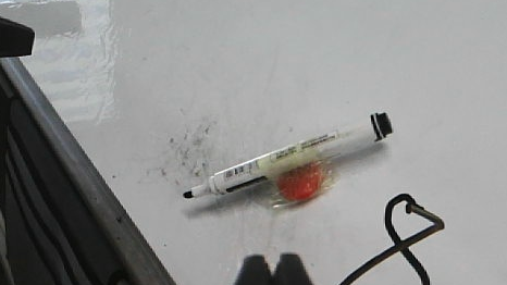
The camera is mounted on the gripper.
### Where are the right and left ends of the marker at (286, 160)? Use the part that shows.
(390, 124) and (183, 195)

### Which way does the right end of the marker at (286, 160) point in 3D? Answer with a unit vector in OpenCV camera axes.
x=0.90, y=-0.32, z=-0.29

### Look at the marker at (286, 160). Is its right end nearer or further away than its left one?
nearer

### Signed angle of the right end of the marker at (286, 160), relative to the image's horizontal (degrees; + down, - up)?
-19

